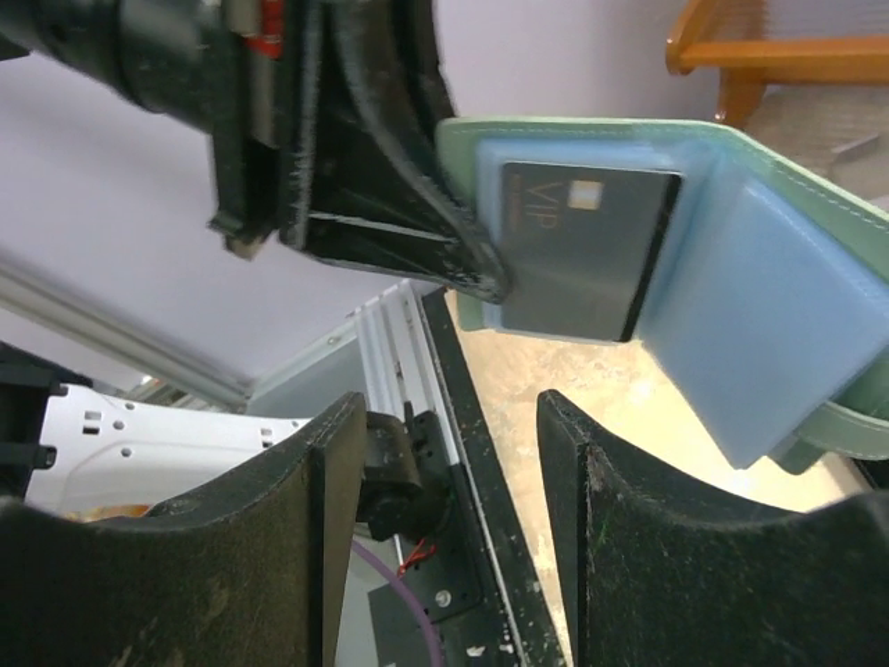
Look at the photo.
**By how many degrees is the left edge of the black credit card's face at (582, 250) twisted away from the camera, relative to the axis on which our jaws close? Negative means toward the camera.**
17

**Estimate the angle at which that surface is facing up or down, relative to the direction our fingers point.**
2 degrees down

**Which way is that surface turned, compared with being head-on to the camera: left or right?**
left

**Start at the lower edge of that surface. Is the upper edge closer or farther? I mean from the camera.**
closer

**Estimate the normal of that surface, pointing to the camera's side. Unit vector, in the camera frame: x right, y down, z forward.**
x=-0.29, y=0.76, z=-0.58

